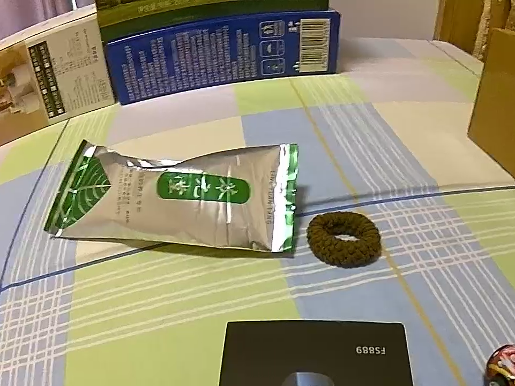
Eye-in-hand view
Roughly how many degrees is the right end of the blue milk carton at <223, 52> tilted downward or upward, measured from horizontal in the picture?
10° up.
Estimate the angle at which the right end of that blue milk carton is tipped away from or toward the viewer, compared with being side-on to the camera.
3° away.
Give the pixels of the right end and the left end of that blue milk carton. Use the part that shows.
<340, 40> and <108, 79>
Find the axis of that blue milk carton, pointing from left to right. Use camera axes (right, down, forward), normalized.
[0.98, -0.18, 0.08]
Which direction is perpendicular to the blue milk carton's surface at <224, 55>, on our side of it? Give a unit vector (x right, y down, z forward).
[0.16, 0.57, -0.81]
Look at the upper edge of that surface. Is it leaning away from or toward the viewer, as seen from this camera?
Toward.
